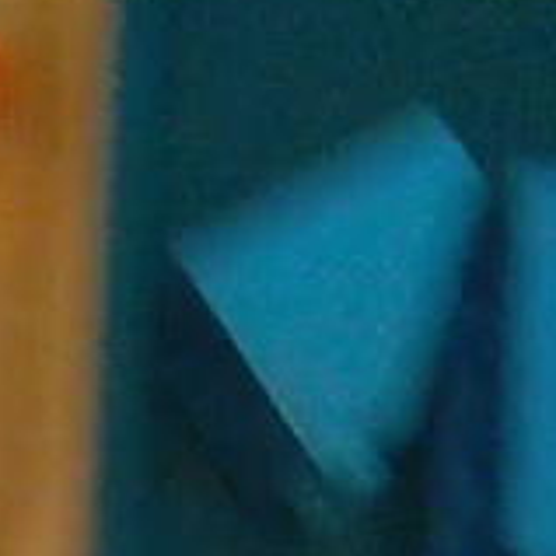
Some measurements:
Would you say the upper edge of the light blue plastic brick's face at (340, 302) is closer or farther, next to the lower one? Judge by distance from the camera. farther
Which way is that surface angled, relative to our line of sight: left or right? right
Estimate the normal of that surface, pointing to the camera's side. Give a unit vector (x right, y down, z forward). [0.25, -0.45, -0.86]
